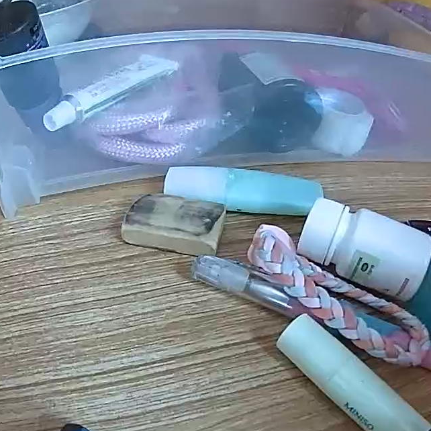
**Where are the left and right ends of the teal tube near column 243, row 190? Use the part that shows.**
column 164, row 178 and column 321, row 204

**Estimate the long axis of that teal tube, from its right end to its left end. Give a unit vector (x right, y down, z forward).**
(-0.99, -0.15, -0.01)

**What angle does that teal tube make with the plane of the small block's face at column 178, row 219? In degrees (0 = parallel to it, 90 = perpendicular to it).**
4°

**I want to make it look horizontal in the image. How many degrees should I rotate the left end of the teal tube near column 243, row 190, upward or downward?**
Turn it down by 9°

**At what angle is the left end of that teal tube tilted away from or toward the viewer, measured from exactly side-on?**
Toward by 4°

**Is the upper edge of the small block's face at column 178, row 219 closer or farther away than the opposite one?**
Farther away

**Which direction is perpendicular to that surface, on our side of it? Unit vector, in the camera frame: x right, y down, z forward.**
(0.05, -0.72, -0.69)

